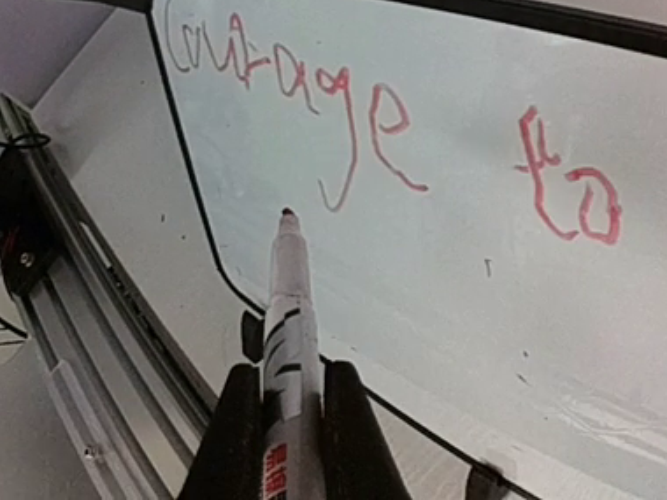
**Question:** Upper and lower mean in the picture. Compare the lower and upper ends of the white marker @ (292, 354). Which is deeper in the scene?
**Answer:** Upper

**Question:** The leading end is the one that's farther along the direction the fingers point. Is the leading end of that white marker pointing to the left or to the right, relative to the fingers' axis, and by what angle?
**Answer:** Left by 1°

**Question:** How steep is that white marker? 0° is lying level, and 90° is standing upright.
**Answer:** 27°

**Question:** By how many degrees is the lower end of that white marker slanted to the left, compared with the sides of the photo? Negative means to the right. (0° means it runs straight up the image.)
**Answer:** -1

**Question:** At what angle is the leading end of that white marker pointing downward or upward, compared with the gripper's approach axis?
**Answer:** Down by 9°

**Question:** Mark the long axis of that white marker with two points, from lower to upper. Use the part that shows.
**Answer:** (293, 499) and (290, 209)

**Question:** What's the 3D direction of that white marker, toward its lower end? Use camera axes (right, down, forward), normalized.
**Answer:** [0.07, 0.56, -0.83]

